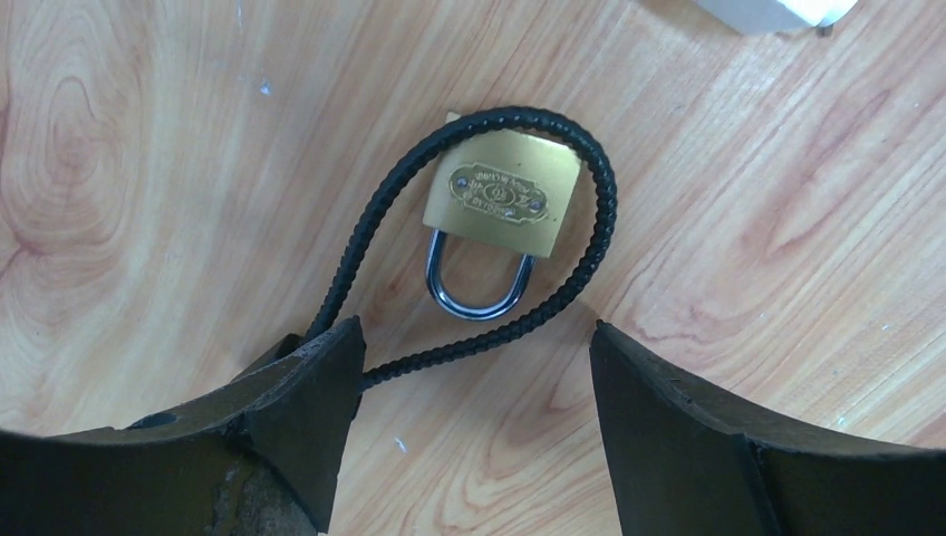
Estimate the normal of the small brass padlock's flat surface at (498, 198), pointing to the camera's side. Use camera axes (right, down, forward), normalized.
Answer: [-0.03, 0.40, -0.92]
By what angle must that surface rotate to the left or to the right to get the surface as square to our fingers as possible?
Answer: Turn it 1 degree right.
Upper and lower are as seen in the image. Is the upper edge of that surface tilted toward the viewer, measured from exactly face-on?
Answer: Yep.
